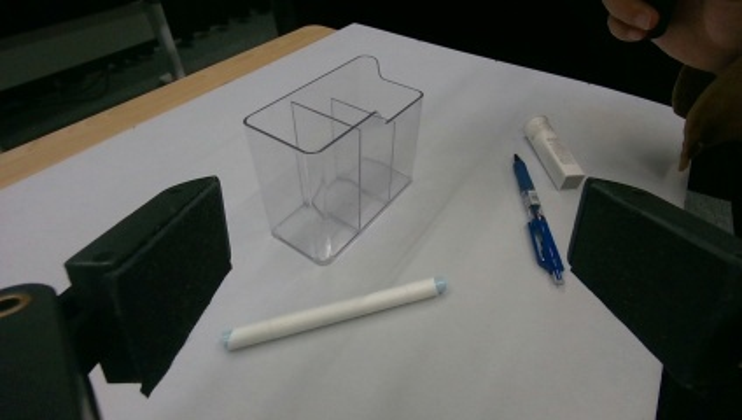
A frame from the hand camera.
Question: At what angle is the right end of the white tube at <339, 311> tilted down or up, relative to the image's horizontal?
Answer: 15 degrees up

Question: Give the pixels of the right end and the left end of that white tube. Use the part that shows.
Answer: <446, 283> and <223, 342>

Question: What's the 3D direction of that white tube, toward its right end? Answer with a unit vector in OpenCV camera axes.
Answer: (0.96, -0.20, 0.21)

